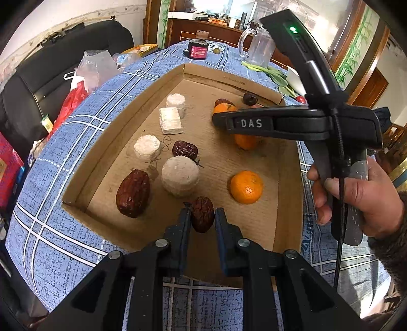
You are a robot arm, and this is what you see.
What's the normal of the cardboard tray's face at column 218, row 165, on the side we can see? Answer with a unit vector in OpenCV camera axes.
(0.18, -0.54, -0.82)
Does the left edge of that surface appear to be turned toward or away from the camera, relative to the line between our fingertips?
toward
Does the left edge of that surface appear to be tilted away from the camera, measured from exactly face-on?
no
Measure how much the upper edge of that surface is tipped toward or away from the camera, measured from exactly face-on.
34 deg away
